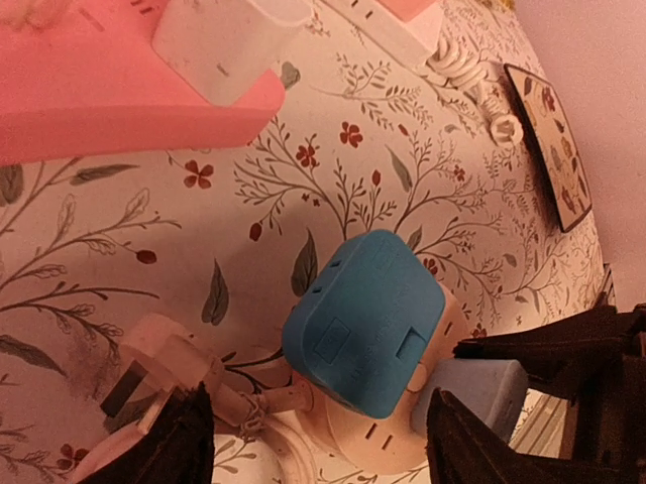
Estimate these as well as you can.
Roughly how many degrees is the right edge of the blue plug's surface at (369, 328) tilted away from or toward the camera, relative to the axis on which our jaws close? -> 31 deg away
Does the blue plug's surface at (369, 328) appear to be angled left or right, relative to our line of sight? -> right
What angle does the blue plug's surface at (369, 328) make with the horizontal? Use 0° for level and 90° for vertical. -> 2 deg
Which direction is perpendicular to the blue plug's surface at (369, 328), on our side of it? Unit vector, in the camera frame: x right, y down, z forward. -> (0.51, -0.18, -0.84)
